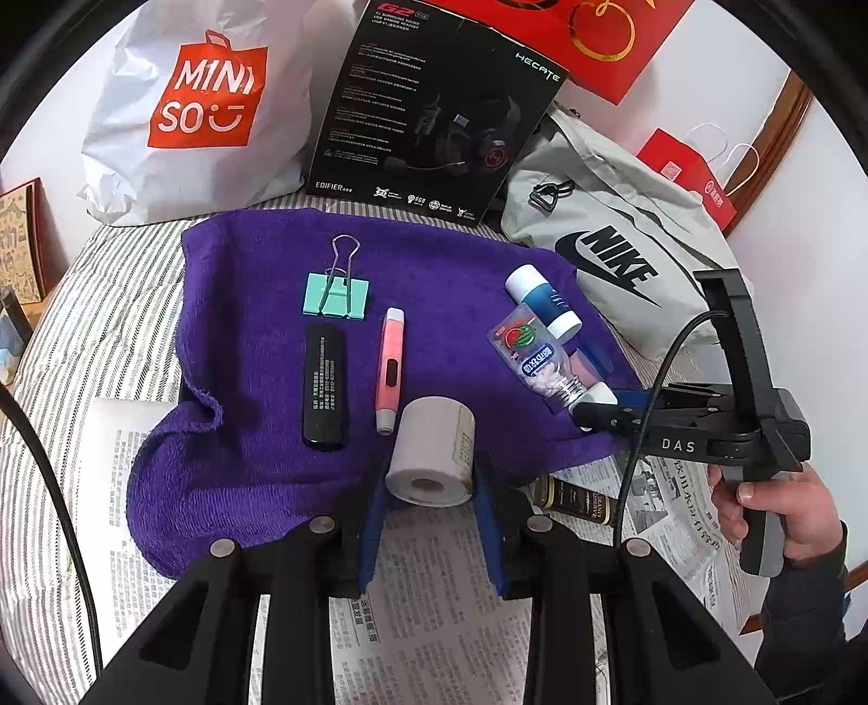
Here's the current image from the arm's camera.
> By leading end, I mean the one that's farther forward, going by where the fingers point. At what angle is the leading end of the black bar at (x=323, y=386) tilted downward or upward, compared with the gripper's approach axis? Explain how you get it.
Ends: upper (x=326, y=322); lower (x=323, y=450)
Axis, lower to upper (right, down, forward): x=-0.16, y=-0.80, z=0.59
Fingers: x=-0.02, y=-0.19, z=0.98
Result: Up by 42°
